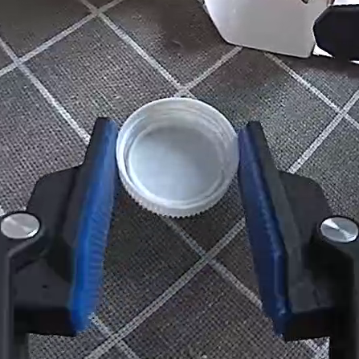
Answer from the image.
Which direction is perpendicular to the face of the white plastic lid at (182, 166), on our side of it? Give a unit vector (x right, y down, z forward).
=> [0.19, -0.21, -0.96]
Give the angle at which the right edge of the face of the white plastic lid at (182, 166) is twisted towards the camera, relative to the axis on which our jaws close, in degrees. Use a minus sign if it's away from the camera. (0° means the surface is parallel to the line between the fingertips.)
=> -10
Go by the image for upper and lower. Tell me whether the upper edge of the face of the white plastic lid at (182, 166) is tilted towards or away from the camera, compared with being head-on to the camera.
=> away from the camera
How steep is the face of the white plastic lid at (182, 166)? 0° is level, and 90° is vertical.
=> 11°
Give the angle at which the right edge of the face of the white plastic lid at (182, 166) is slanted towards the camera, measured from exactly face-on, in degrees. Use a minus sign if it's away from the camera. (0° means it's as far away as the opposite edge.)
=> -12
